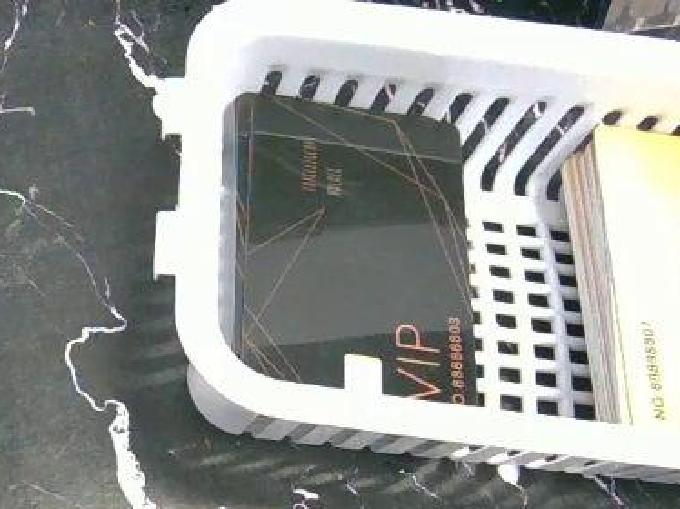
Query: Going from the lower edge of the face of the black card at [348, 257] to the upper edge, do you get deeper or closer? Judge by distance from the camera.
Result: deeper
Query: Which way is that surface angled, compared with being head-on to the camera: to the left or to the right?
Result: right
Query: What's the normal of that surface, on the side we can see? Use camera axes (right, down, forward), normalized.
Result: x=0.37, y=-0.52, z=-0.77
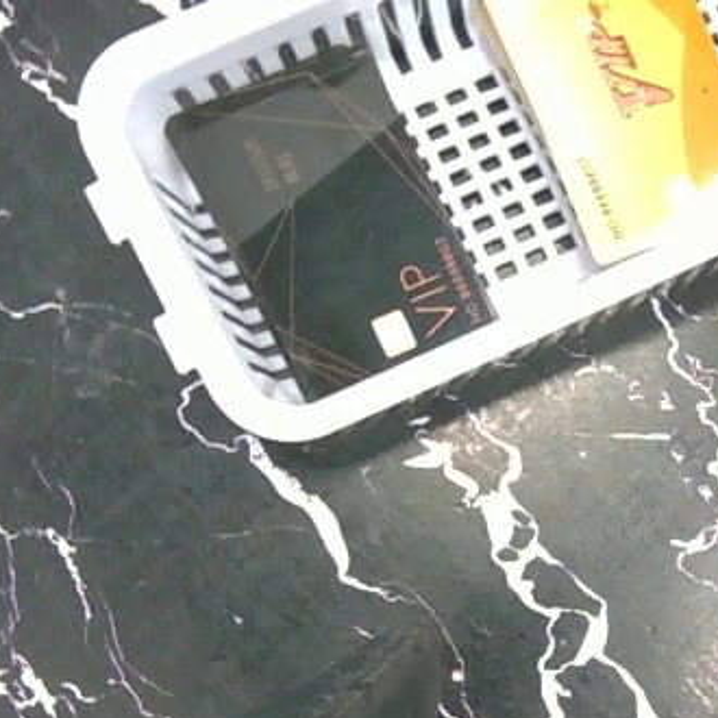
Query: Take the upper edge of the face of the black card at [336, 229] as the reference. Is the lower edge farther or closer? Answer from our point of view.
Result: closer
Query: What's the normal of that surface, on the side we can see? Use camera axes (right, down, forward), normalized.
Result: x=-0.14, y=-0.17, z=-0.97
